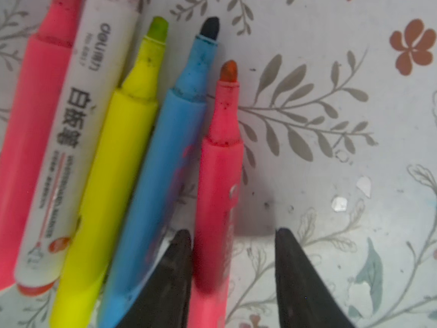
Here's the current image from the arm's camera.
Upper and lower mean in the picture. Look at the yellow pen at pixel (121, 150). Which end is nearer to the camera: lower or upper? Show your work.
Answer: Ends: upper (161, 17); lower (66, 327)
Axis, lower to upper (right, down, forward): [0.34, -0.86, -0.38]
Result: the upper end
